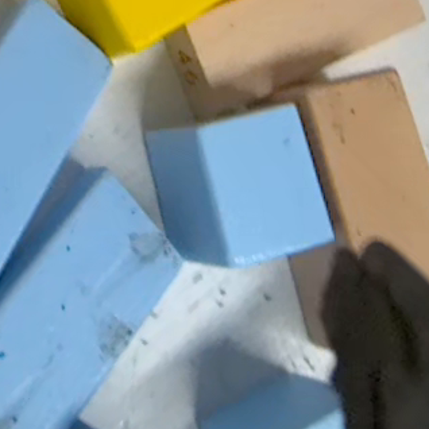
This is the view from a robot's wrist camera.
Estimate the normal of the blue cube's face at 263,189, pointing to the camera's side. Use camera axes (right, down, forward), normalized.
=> x=0.48, y=0.01, z=-0.88
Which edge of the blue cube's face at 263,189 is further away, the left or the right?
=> right
